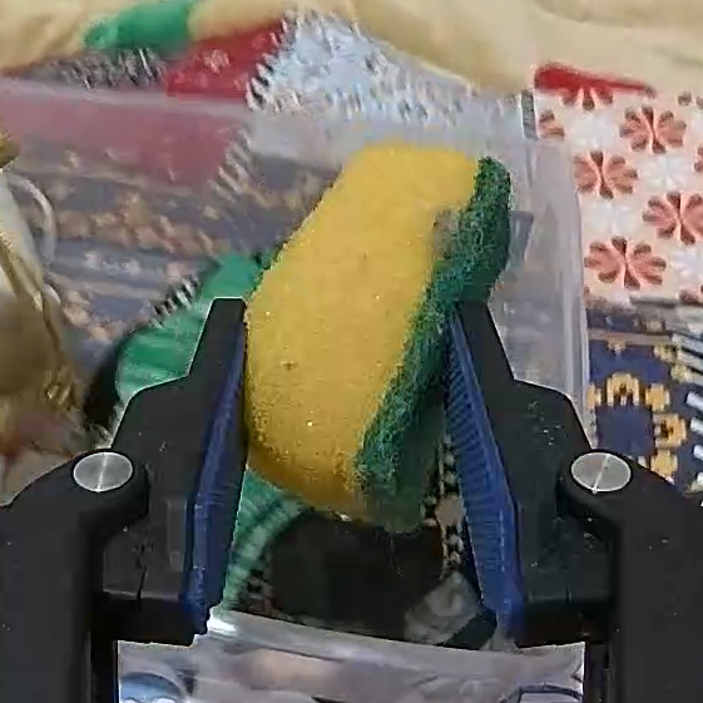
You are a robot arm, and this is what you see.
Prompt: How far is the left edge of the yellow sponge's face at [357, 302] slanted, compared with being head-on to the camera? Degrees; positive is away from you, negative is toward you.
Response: 6

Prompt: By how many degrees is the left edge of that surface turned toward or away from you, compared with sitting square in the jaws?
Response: 6 deg away

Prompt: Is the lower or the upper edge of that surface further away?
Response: upper

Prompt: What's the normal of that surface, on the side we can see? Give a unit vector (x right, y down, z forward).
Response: x=-0.10, y=-0.49, z=-0.87

